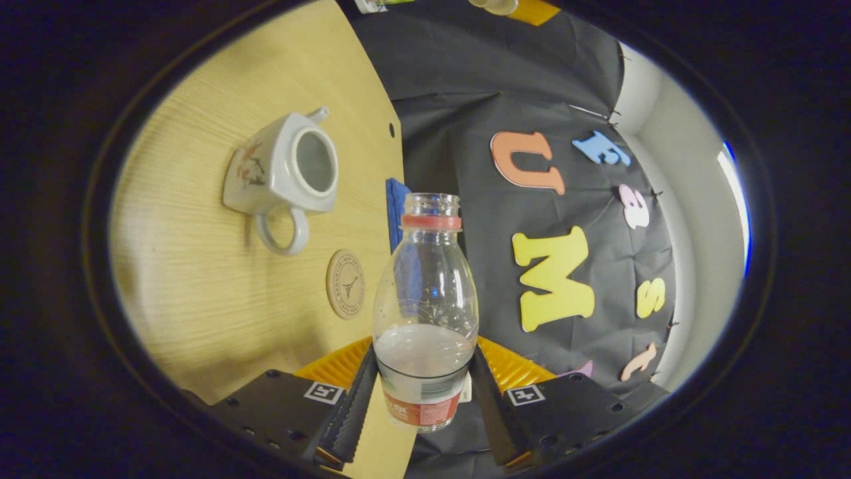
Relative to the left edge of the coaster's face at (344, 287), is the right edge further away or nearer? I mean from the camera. Further away
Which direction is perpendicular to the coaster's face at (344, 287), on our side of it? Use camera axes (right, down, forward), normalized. [0.98, -0.14, -0.14]
